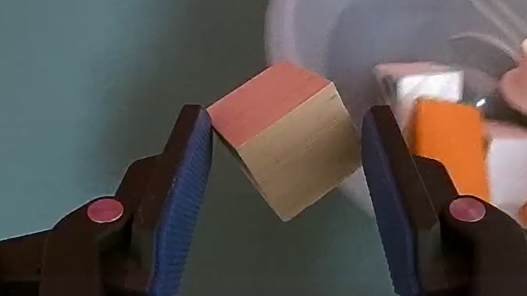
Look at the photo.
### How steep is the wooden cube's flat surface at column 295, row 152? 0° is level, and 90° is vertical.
59°

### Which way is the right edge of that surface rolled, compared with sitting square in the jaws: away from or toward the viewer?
away

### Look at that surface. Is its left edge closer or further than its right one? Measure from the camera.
closer

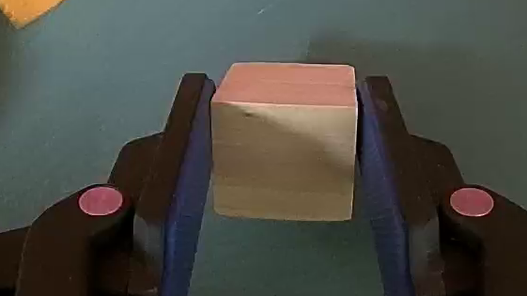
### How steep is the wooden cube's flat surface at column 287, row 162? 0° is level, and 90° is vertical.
59°

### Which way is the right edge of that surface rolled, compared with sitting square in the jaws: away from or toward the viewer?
toward

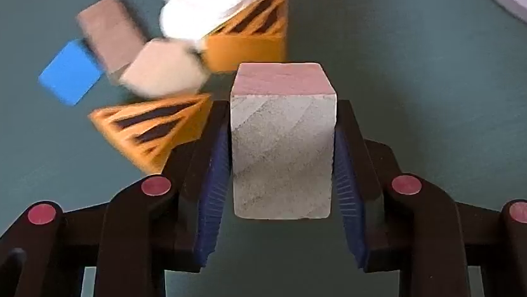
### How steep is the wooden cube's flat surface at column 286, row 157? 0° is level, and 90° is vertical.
52°

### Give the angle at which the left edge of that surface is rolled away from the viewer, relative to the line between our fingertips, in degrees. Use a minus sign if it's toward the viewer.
1

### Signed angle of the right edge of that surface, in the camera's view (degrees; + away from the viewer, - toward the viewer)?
0

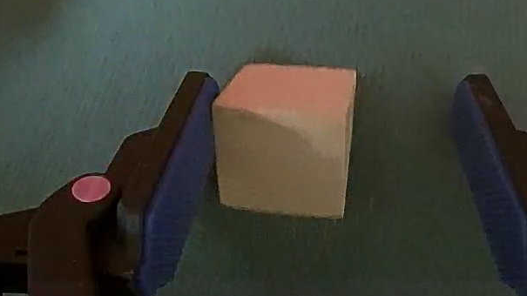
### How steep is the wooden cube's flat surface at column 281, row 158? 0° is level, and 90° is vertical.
46°

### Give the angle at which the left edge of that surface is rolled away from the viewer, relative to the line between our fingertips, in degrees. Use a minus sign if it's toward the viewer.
7

